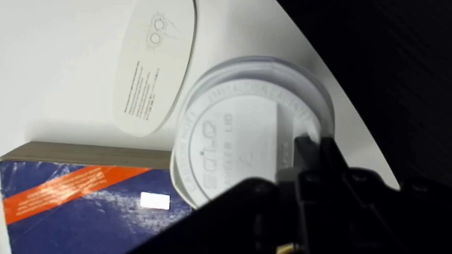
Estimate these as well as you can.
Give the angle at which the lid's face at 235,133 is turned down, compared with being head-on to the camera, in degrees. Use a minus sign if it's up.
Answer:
17
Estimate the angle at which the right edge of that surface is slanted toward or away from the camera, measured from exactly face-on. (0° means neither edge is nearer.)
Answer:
Toward by 8 degrees
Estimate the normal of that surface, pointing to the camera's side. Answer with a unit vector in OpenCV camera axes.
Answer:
[-0.17, 0.27, -0.95]
